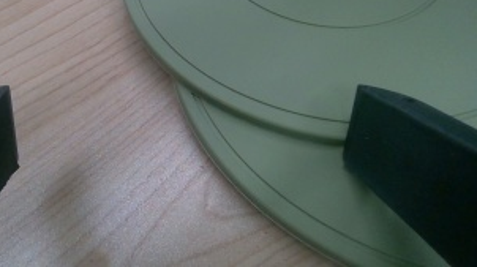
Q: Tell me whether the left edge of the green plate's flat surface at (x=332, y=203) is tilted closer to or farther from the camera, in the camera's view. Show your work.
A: Normal (right, down, forward): (0.13, -0.33, -0.93)
Result: Closer to the camera
